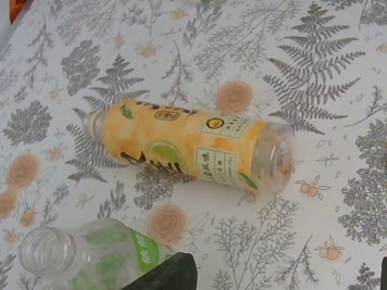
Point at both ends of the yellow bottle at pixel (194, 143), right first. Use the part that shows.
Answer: (294, 161) and (84, 123)
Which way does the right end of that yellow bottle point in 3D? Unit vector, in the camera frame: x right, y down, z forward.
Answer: x=0.86, y=0.15, z=-0.49
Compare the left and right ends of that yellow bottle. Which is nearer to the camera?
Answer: right
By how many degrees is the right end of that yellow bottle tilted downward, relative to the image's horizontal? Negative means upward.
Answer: 10
